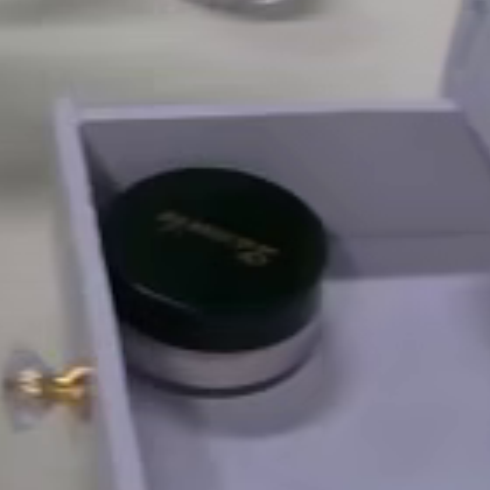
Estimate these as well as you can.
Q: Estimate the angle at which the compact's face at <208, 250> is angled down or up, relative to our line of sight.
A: up by 48°
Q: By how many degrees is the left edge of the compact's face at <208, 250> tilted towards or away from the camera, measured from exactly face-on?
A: towards by 8°
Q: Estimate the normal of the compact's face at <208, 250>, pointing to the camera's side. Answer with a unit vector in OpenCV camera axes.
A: [0.11, -0.75, -0.65]
